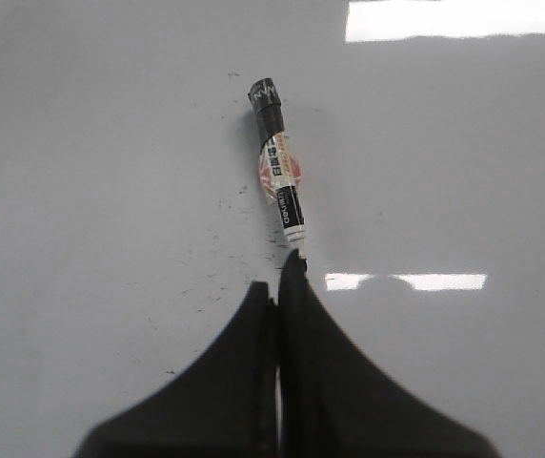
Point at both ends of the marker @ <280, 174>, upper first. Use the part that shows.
<259, 79> and <301, 266>
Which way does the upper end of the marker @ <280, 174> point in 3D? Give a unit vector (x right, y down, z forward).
(-0.21, -0.97, 0.13)
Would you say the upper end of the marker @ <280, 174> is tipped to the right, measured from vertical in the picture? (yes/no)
no
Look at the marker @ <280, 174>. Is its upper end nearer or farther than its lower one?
farther
